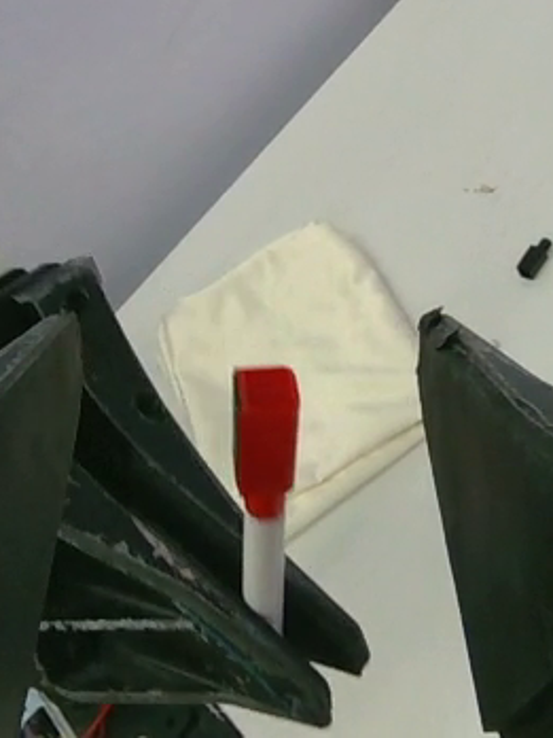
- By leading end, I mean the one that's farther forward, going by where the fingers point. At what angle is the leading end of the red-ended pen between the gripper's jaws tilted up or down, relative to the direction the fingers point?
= Up by 70°
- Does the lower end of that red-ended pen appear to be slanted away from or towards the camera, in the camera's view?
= Away
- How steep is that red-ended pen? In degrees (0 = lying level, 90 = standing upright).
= 59°
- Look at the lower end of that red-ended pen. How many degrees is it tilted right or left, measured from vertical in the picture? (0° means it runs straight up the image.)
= 0°
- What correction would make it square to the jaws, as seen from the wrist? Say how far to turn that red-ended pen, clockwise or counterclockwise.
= 0°
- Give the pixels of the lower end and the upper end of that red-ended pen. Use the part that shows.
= (264, 630) and (265, 367)
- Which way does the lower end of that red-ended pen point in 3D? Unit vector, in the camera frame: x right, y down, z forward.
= [-0.01, 0.76, 0.65]
